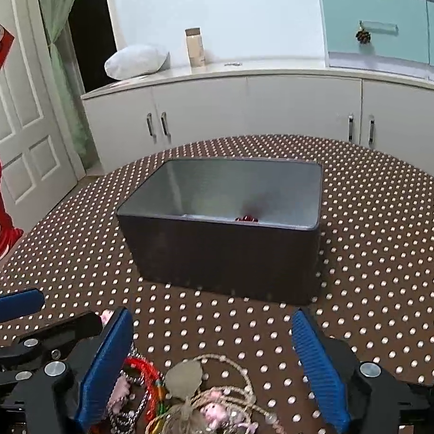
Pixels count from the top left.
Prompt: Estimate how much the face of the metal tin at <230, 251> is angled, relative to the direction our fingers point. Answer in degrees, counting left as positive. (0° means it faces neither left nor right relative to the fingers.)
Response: 22

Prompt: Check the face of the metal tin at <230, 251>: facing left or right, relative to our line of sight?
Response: Left

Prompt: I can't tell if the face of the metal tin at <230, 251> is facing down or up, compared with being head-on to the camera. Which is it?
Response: Down

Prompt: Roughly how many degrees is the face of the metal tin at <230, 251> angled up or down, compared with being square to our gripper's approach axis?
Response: Down by 26°

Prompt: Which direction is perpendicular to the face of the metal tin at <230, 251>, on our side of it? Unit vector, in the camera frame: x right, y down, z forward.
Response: (-0.33, 0.56, -0.76)

